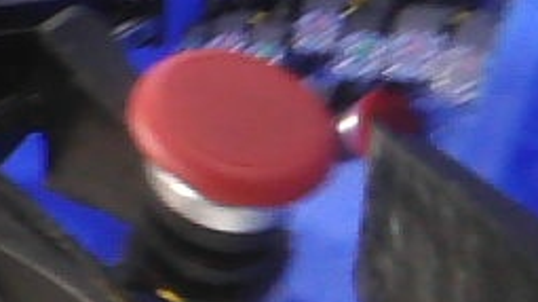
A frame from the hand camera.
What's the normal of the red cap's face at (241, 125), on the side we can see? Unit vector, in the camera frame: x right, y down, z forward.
(0.21, -0.67, -0.71)
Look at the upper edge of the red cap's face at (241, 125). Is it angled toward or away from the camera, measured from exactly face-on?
Away
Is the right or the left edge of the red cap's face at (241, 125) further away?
Right
